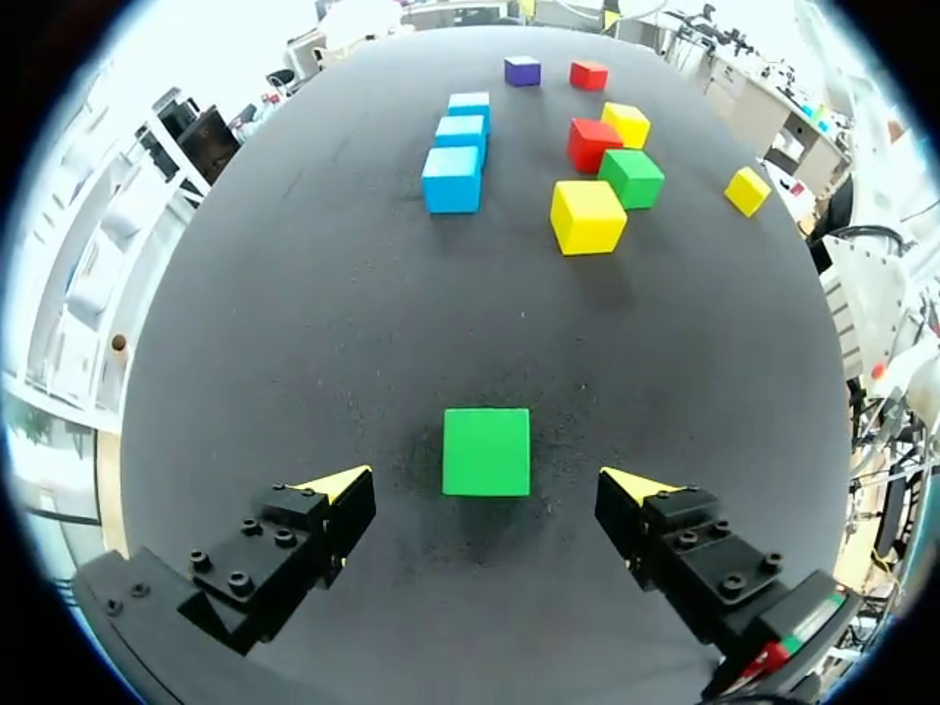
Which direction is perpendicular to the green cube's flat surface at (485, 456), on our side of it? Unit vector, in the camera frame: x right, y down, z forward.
(-0.10, -0.33, -0.94)
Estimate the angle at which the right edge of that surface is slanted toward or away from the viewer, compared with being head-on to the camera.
toward by 3 degrees
